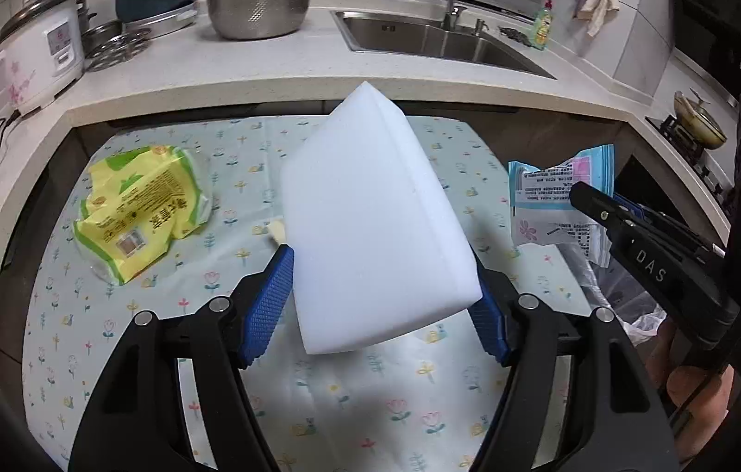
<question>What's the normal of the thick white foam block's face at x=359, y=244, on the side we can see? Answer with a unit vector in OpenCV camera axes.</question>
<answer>[-0.60, -0.22, -0.77]</answer>
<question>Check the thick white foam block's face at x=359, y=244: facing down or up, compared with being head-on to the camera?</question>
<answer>up</answer>
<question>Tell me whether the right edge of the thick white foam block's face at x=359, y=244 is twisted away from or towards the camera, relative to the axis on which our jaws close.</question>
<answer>towards</answer>
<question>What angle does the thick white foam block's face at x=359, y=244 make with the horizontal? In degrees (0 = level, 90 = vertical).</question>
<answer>47 degrees</answer>
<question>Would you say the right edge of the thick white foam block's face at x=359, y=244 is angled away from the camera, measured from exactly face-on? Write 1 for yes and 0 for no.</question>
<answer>0</answer>
